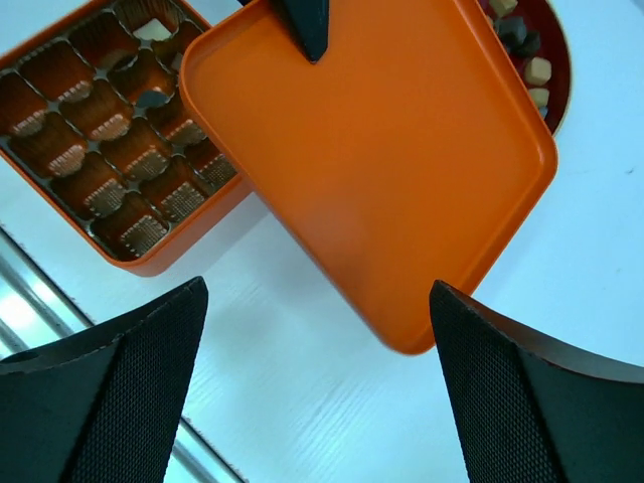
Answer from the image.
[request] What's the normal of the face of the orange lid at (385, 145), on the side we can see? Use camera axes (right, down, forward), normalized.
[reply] x=0.48, y=-0.04, z=-0.88
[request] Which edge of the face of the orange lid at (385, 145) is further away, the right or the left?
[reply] Right
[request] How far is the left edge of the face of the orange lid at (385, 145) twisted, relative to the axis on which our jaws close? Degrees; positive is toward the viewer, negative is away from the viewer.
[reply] 29
